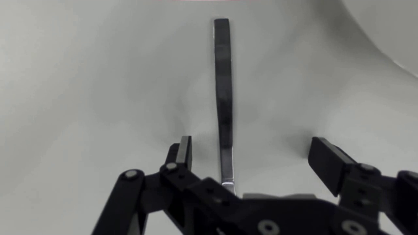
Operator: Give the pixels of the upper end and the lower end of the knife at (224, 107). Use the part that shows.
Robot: (221, 18) and (228, 193)
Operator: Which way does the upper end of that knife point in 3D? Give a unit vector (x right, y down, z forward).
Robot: x=-0.05, y=-0.98, z=-0.21
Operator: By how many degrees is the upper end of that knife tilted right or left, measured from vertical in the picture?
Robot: left by 2 deg
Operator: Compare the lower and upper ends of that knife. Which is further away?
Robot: the lower end
